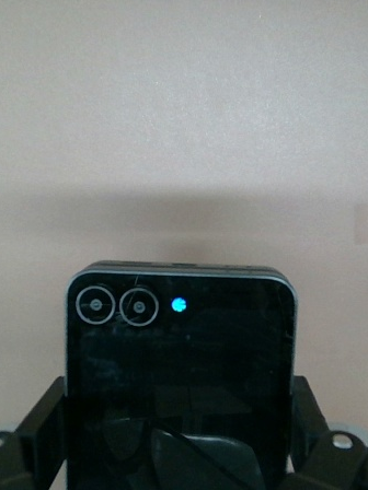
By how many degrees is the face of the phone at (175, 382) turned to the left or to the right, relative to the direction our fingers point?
2 degrees to the right
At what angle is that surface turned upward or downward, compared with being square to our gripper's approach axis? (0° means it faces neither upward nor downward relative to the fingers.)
1 degree downward
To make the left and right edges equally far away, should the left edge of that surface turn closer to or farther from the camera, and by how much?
turn it 2 degrees closer to the camera
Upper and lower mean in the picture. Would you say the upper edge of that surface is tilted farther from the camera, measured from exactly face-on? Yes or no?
no
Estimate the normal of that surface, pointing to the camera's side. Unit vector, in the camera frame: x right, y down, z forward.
x=-0.02, y=0.13, z=-0.99
